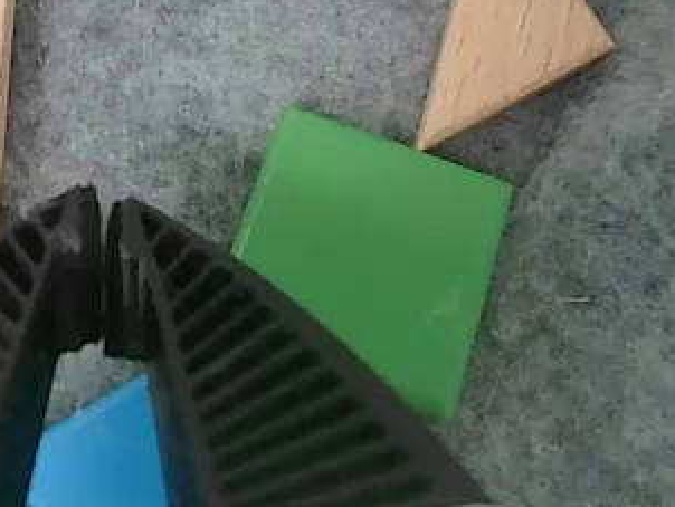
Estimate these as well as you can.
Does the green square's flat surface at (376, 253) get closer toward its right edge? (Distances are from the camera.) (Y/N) N
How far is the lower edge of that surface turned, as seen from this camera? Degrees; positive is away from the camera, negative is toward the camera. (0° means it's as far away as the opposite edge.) -6
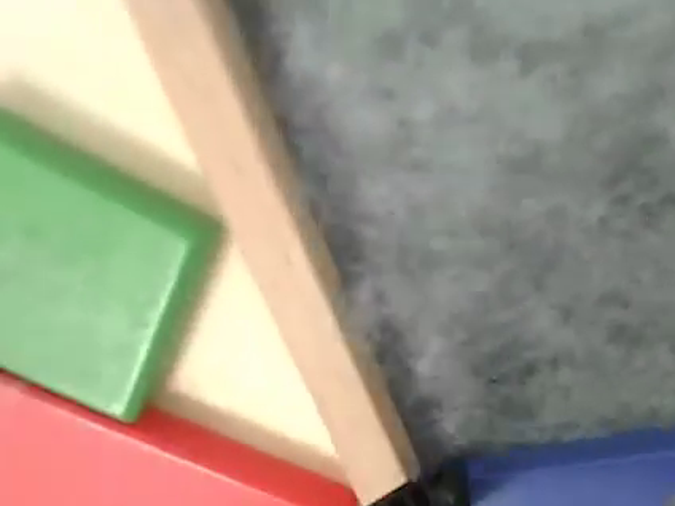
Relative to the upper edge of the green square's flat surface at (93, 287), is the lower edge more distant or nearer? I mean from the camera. More distant.
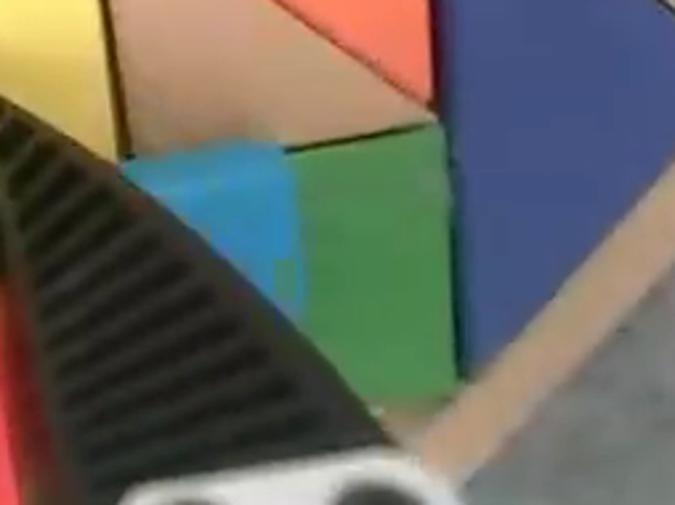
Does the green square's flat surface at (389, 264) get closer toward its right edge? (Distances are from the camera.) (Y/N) N
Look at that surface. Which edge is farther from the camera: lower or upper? Lower.
